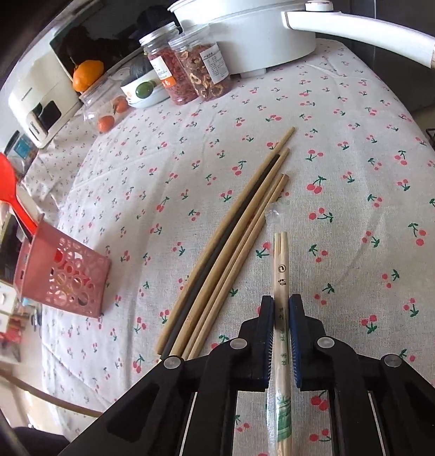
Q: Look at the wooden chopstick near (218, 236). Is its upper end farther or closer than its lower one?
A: farther
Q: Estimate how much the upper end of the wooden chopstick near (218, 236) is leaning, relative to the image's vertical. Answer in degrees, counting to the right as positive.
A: 31
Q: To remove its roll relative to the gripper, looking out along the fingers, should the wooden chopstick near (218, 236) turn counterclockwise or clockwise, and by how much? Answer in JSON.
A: {"turn": "CCW", "degrees": 30}
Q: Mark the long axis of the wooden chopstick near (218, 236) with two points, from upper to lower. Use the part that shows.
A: (293, 126) and (157, 353)
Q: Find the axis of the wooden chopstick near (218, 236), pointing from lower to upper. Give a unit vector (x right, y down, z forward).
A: [0.52, -0.83, 0.21]
